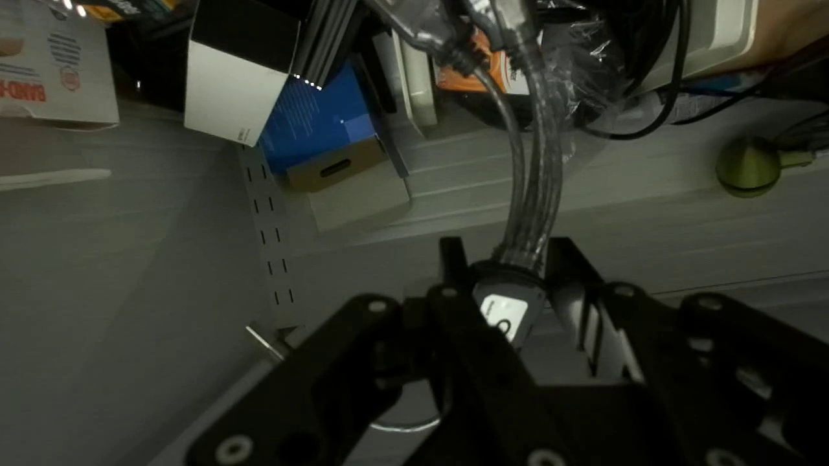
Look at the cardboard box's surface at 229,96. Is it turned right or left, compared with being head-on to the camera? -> Left
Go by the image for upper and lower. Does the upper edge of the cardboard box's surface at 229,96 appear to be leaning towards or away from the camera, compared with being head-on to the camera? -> Towards the camera
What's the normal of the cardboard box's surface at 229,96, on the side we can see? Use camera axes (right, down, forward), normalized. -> (-0.08, 0.96, -0.28)
